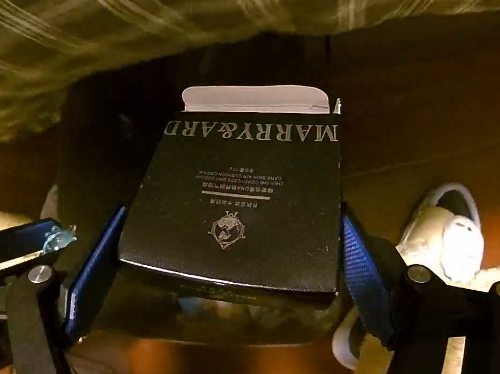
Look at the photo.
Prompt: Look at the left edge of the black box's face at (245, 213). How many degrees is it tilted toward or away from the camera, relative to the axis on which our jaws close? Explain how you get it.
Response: Normal (right, down, forward): x=-0.10, y=-0.49, z=-0.86
Line between the fingertips: x=1.00, y=0.00, z=0.08
Result: Away by 9°

